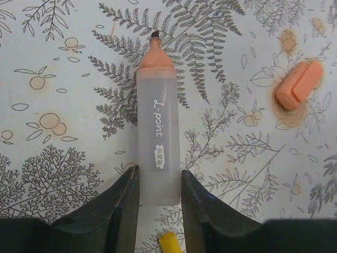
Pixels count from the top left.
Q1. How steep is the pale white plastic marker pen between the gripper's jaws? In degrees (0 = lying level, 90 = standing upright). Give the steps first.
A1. Ends: upper 156,31; lower 159,205
Axis, lower to upper (right, down, forward): x=-0.02, y=-0.99, z=0.14
Up: x=0.37, y=-0.11, z=-0.92
Result: 2°

